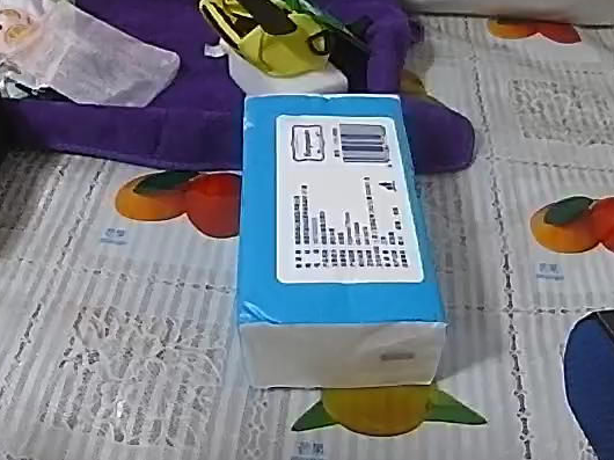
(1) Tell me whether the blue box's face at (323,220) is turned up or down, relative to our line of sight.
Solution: up
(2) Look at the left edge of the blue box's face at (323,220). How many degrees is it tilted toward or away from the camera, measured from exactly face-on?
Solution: 4 deg toward the camera
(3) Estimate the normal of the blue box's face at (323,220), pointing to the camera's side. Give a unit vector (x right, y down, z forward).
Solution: [0.03, -0.67, -0.74]
